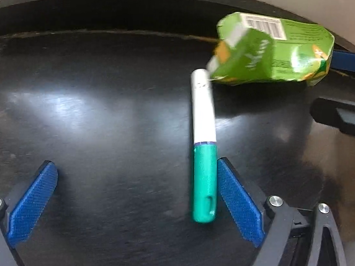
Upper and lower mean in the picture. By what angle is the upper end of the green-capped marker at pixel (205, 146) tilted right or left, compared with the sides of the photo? Left by 2°
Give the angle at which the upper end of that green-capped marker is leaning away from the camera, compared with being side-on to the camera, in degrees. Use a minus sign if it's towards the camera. 12
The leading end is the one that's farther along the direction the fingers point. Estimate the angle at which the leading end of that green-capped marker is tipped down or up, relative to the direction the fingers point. Up by 53°
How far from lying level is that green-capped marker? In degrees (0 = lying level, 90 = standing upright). 1°
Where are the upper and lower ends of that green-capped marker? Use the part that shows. (198, 69) and (204, 222)
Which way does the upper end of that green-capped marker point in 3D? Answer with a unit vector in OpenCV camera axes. (-0.02, -0.97, 0.26)
